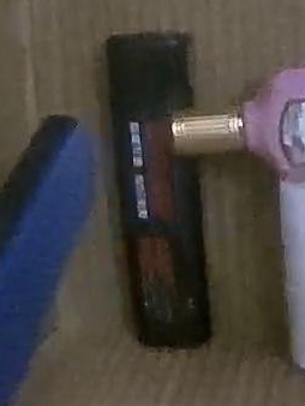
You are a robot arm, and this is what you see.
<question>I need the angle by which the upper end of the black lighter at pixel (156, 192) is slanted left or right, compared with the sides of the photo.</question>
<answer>Left by 7 degrees</answer>
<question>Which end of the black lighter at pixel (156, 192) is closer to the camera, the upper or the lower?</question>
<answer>Upper</answer>
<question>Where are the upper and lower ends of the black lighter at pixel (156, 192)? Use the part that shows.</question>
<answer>(138, 32) and (179, 350)</answer>
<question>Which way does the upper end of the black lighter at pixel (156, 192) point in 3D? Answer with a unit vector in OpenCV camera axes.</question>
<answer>[-0.11, -0.94, -0.31]</answer>
